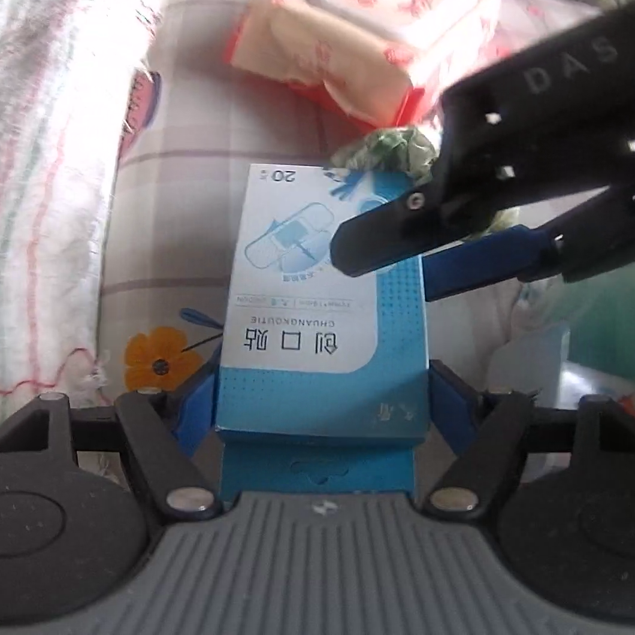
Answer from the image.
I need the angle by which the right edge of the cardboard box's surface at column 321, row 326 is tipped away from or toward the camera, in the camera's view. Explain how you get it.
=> Normal (right, down, forward): x=0.04, y=-0.40, z=-0.91
Result: 3 degrees away from the camera
